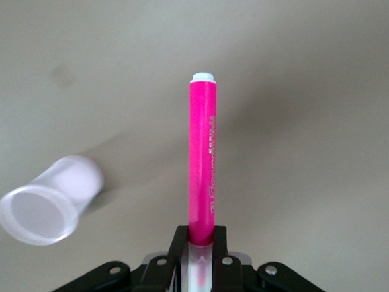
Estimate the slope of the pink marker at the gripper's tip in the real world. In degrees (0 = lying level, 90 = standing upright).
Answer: 17°
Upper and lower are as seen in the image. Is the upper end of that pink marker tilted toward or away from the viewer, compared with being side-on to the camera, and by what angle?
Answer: 10° toward
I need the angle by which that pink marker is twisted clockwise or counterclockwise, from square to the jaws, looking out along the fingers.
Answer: 2° CW
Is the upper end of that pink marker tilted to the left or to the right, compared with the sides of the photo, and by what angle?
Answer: 1° right
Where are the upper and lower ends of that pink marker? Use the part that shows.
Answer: 203,72 and 202,245
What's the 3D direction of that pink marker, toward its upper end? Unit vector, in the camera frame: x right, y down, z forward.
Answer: x=0.01, y=-0.99, z=-0.11
